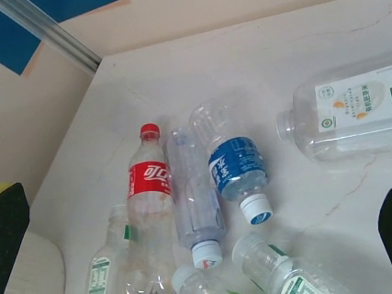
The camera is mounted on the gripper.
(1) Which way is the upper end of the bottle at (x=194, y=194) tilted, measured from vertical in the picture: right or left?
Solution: Left
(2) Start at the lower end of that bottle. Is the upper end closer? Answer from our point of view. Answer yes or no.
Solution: No
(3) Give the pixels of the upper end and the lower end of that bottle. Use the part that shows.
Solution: (x=182, y=127) and (x=207, y=268)
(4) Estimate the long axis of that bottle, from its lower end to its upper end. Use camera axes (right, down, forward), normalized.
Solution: (-0.17, -0.80, 0.57)
